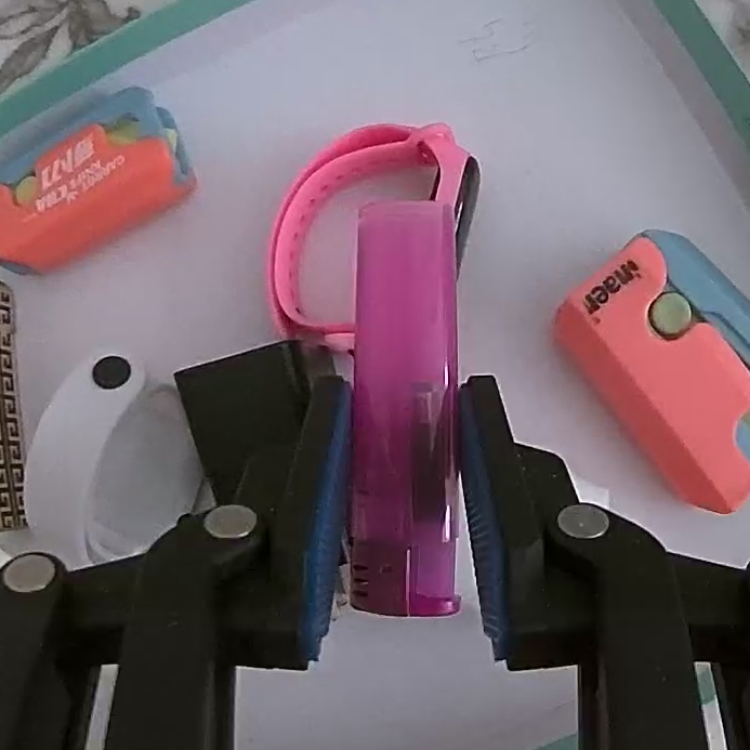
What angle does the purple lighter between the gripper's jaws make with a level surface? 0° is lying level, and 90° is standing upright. 2°.
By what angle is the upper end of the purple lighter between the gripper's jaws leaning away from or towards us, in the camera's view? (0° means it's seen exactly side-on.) Away by 3°.
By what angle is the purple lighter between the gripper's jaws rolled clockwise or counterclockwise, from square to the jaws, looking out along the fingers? CW by 1°.
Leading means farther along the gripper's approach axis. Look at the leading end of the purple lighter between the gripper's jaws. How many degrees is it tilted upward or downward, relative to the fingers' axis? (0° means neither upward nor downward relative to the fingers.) Up by 56°.
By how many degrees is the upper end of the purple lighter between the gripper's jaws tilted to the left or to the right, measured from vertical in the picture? Right by 1°.
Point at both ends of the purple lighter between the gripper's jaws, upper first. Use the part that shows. (409, 200) and (402, 616)
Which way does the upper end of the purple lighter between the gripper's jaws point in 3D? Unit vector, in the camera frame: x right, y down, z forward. (0.02, -0.99, 0.10)
